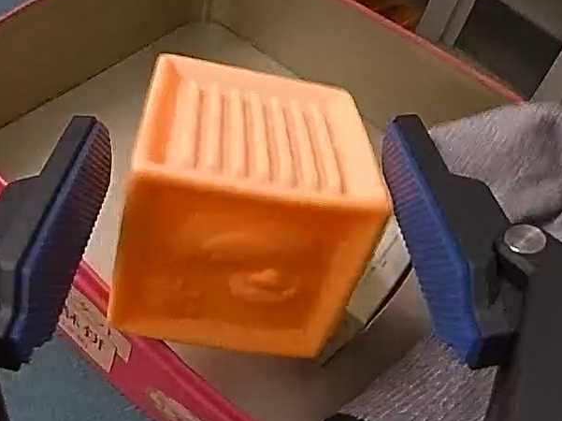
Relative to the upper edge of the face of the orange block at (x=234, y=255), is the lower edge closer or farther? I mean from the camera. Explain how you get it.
Normal (right, down, forward): [0.09, 0.65, -0.76]
Result: farther

